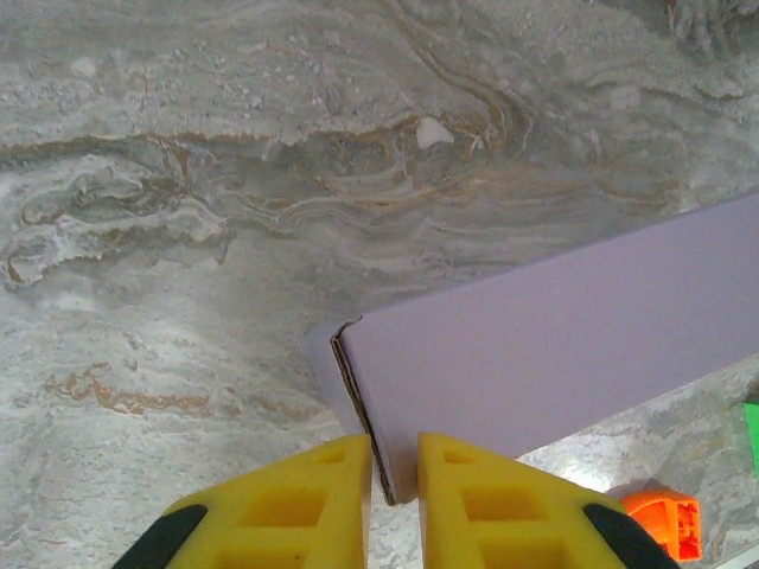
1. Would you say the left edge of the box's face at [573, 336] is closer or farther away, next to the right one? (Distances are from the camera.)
closer
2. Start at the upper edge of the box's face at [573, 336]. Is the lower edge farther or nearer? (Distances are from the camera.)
nearer
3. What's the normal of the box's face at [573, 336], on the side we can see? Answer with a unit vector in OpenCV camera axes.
(0.17, -0.22, -0.96)
